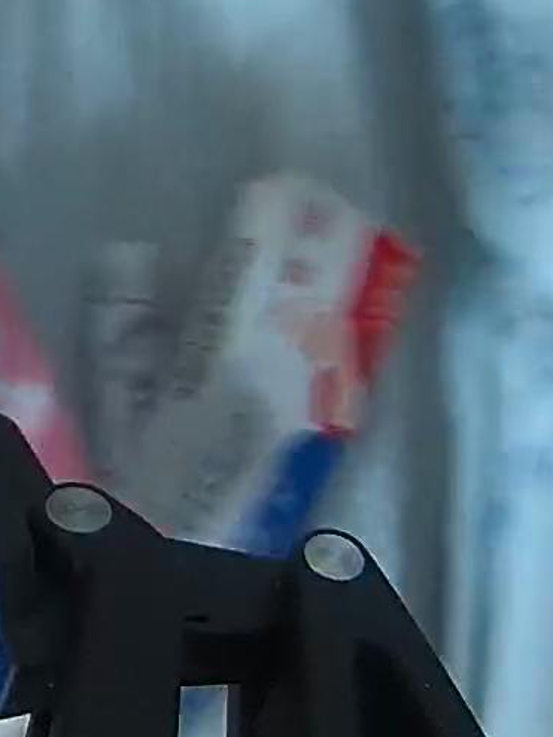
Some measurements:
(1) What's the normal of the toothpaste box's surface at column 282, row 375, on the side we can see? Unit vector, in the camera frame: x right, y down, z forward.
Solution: [0.55, 0.06, -0.84]
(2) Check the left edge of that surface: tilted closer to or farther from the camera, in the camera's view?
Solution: closer
